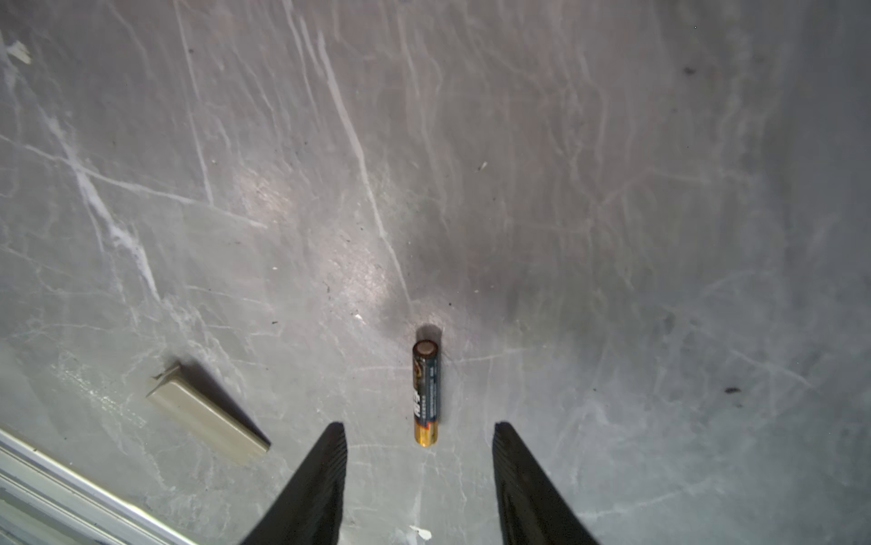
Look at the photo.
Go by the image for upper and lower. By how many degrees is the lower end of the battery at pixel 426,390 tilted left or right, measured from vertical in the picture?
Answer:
0 degrees
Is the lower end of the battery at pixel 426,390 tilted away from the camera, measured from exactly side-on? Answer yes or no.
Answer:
Yes
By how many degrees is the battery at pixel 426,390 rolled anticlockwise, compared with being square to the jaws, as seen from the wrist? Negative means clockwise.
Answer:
1
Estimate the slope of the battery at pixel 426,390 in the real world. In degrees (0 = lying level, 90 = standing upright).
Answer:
1 degree
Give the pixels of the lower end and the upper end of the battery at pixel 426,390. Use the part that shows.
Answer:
426,446 and 425,339
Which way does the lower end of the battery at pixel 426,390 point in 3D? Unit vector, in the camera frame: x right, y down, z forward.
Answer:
(-0.01, 0.92, 0.39)
